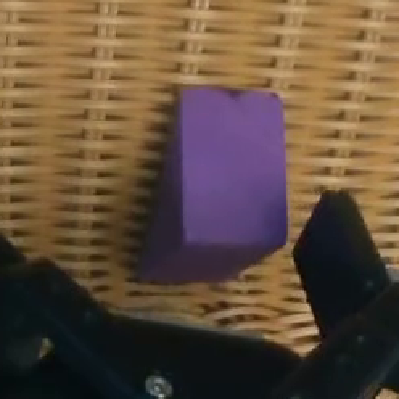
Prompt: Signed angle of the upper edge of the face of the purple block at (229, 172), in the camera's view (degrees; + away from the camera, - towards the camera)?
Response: 23

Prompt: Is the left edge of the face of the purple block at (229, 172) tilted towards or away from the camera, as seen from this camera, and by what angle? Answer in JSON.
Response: {"direction": "towards", "degrees": 23}

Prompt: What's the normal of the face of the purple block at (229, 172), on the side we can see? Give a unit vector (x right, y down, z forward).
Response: [0.34, -0.34, -0.88]

